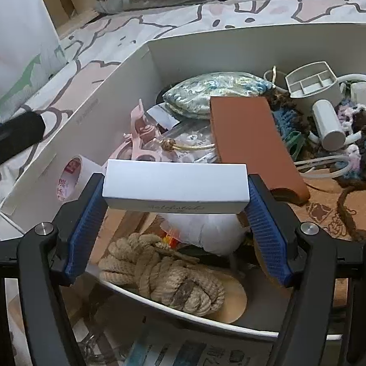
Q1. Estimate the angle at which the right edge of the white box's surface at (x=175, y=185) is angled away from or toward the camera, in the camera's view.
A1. away by 4 deg

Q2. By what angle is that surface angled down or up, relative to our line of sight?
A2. up by 22 deg

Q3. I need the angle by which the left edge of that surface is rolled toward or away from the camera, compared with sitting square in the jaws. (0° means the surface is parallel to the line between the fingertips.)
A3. toward by 4 deg

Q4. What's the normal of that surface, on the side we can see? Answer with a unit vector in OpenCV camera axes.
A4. [0.09, -0.38, -0.92]

